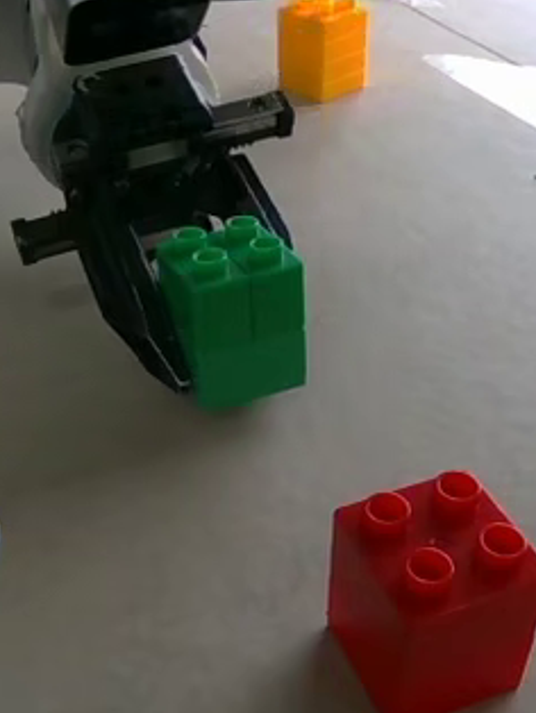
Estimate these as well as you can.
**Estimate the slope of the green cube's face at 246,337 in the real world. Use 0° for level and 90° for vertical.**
83 degrees

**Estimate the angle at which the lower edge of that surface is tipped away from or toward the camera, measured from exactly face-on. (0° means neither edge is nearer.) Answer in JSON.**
{"direction": "away", "degrees": 29}

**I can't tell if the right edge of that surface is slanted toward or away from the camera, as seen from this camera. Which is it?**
away

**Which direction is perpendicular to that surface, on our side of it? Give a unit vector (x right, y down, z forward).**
(0.27, 0.49, -0.83)

